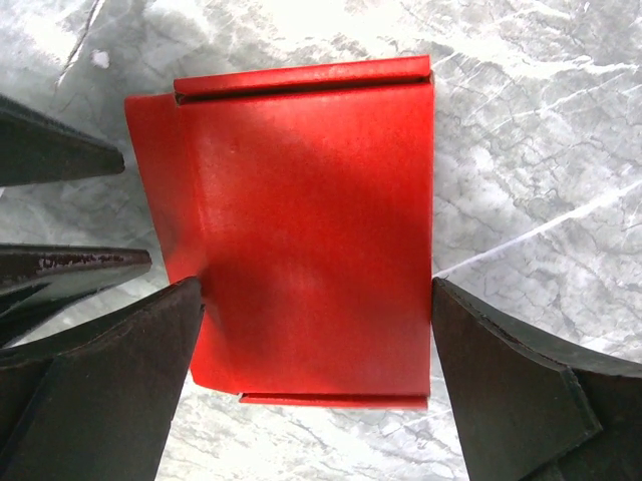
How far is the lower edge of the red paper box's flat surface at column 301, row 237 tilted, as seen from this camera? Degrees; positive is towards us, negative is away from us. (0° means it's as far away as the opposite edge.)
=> -22
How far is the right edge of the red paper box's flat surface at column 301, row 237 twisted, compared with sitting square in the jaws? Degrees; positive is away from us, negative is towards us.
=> -6
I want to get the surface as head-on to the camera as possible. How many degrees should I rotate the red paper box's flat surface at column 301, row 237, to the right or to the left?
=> Turn it to the right by 11 deg
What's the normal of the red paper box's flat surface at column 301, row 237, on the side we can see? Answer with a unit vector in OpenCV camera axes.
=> [-0.13, 0.38, -0.92]
